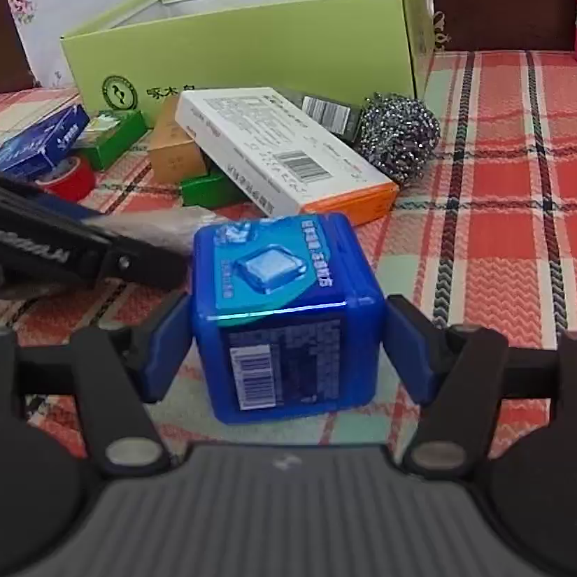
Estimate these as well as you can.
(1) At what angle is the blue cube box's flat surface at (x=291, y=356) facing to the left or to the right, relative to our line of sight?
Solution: 7° right
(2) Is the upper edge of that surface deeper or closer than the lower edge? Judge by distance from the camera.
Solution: closer
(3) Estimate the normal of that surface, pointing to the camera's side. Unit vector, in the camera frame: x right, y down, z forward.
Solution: [0.09, 0.59, -0.80]
